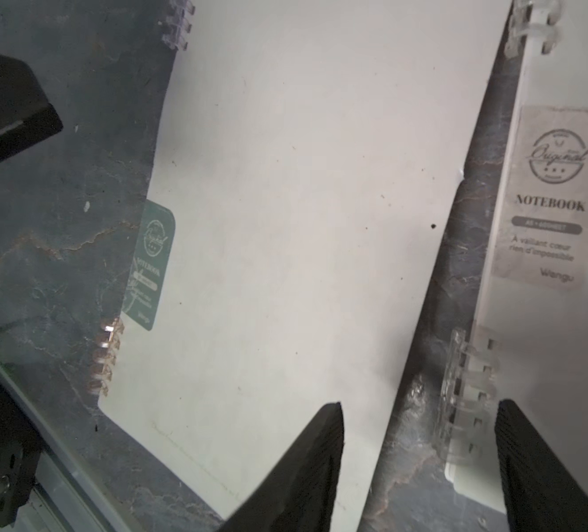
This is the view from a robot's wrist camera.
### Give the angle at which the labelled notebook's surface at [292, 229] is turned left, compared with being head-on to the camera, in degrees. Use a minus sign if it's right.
43

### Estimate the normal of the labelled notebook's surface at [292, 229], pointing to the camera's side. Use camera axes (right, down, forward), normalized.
[-0.68, -0.02, -0.74]

